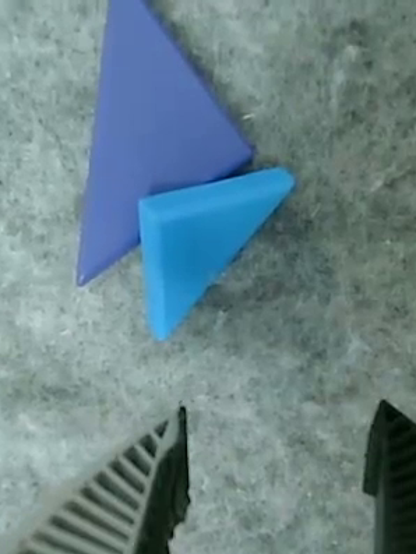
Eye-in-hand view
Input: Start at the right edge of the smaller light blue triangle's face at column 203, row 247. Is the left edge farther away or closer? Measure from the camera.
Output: closer
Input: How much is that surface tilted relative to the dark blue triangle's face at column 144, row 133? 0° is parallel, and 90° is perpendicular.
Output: 41 degrees
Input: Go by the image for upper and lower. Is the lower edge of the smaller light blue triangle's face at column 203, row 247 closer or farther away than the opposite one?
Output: farther away
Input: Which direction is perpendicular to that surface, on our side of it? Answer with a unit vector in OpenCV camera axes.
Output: [0.42, 0.50, -0.75]
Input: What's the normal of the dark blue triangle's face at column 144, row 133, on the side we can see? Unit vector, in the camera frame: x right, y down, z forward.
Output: [-0.02, 0.01, -1.00]
